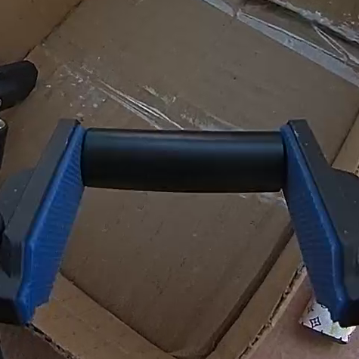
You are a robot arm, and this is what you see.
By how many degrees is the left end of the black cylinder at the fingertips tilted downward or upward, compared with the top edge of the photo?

1° upward.

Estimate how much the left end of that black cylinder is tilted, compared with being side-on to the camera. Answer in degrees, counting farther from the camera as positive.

2

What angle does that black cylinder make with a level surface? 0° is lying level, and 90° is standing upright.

1°.

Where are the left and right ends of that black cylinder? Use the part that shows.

(81, 158) and (285, 161)

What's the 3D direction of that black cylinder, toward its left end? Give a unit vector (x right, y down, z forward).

[-1.00, -0.02, 0.04]

